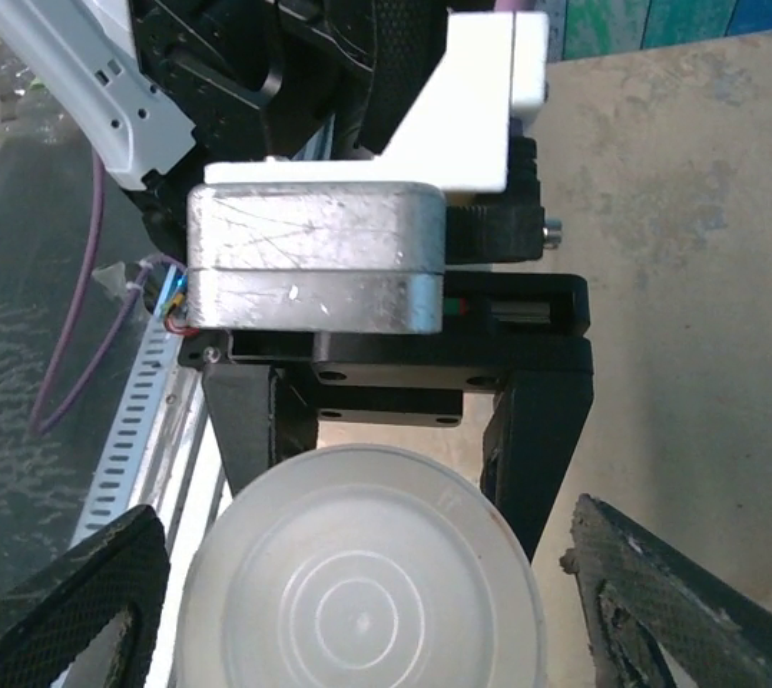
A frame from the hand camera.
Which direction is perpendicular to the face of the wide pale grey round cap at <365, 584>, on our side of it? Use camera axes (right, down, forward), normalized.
(-0.07, -0.32, -0.94)
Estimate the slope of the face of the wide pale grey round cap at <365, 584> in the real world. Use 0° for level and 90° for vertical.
14°
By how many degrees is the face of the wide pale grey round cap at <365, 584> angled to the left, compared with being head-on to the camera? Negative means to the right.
6
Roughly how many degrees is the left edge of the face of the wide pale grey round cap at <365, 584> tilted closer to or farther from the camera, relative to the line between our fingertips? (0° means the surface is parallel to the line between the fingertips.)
5° farther from the camera
